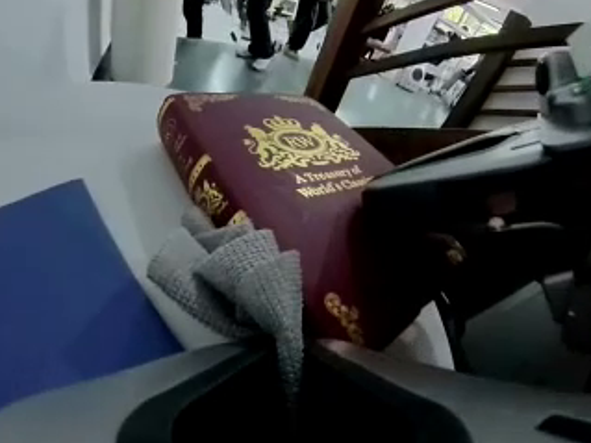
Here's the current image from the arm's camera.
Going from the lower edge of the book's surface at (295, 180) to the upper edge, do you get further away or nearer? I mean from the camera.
Further away.
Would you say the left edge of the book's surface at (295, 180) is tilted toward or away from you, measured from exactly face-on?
Toward.
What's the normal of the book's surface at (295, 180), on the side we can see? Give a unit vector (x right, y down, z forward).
[0.34, -0.63, -0.69]
